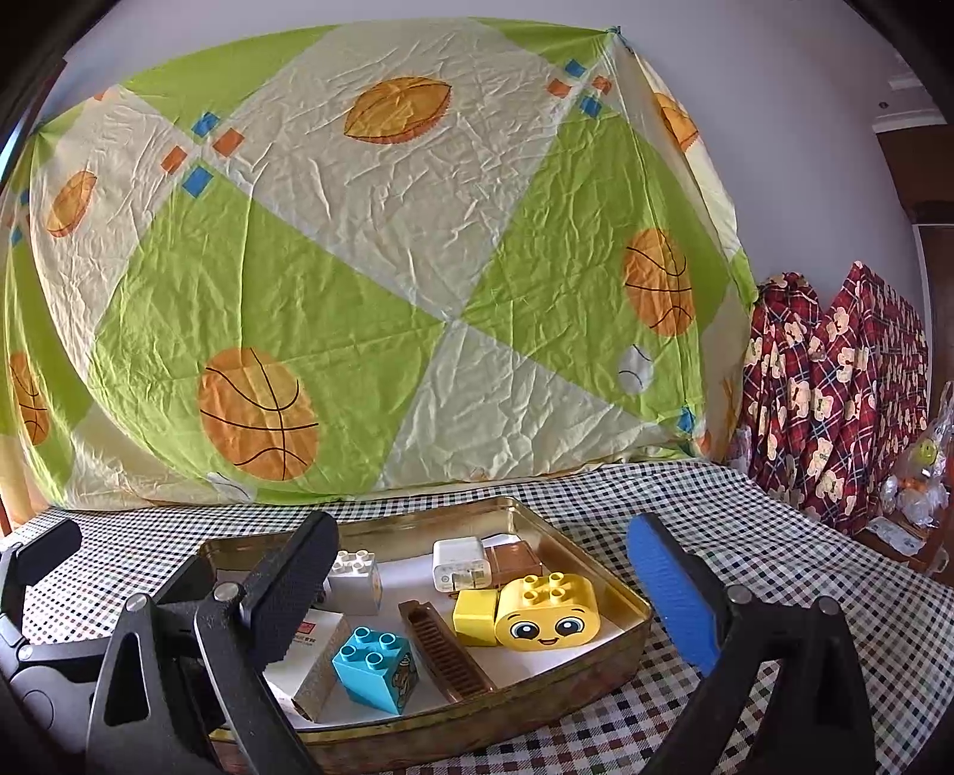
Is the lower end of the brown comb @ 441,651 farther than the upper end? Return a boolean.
False
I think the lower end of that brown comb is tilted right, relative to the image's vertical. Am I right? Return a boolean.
True
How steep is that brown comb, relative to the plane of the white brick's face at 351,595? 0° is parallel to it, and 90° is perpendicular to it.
71°
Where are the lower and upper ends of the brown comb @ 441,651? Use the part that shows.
475,701 and 410,599
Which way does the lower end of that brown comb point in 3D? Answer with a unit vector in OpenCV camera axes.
[0.45, 0.06, -0.89]
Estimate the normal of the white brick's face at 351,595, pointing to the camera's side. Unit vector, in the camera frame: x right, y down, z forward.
[0.13, 0.13, -0.98]
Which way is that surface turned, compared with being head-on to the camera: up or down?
Down
